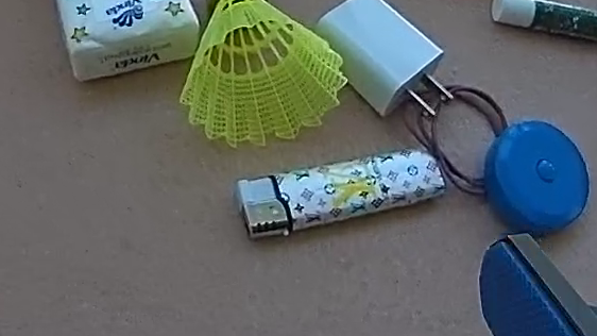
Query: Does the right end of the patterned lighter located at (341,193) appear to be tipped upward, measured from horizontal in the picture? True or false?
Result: True
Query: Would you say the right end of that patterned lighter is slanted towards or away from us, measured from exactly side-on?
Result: Away
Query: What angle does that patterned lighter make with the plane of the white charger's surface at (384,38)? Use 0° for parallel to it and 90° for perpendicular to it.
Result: 2°
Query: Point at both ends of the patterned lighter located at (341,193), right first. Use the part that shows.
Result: (444,170) and (238,212)
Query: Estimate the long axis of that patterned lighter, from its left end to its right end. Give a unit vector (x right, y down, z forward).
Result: x=0.96, y=-0.17, z=0.24
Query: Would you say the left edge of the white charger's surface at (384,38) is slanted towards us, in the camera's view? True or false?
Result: True
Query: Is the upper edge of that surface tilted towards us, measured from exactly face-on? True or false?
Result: False
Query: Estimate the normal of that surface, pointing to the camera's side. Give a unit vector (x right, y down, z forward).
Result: x=0.17, y=-0.46, z=-0.87
